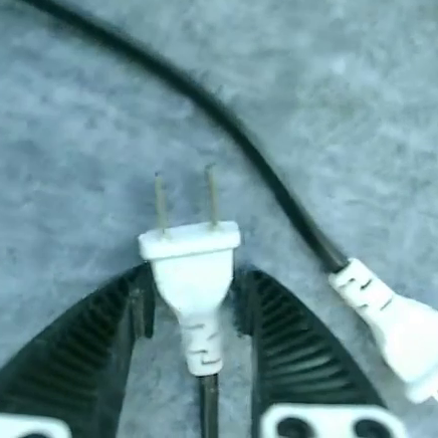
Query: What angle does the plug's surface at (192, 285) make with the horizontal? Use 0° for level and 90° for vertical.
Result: 2°
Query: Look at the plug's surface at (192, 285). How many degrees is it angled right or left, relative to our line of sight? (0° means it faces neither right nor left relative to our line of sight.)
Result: 3° right
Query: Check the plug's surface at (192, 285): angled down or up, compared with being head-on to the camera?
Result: Down
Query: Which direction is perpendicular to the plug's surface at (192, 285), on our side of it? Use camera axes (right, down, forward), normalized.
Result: (0.11, 0.26, -0.96)
